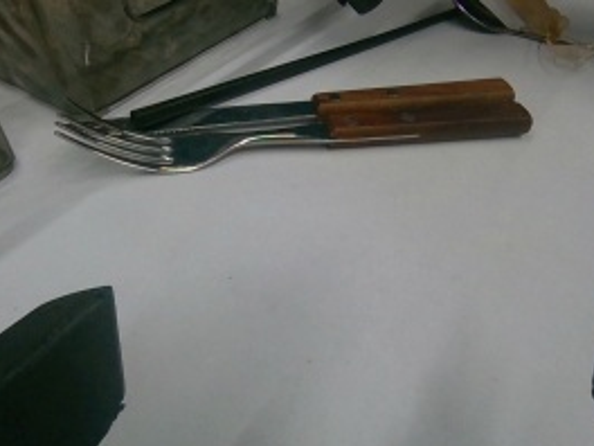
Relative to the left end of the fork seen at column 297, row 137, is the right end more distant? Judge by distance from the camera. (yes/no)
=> yes
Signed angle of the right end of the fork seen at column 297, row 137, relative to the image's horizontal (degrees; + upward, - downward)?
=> 6
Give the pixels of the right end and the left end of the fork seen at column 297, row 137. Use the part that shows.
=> column 532, row 113 and column 61, row 161
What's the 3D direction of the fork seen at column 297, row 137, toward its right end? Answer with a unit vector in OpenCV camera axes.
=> x=0.98, y=-0.13, z=0.17
